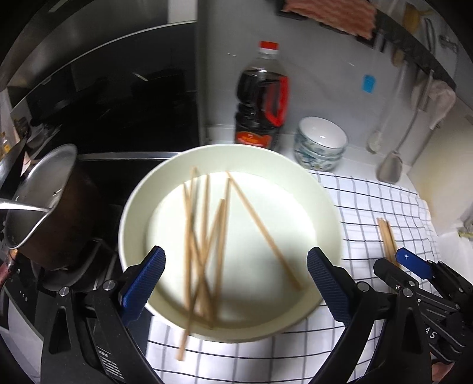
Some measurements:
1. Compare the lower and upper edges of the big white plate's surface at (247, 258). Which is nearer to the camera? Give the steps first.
Normal (right, down, forward): (0.07, -0.65, -0.76)
Result: The lower edge
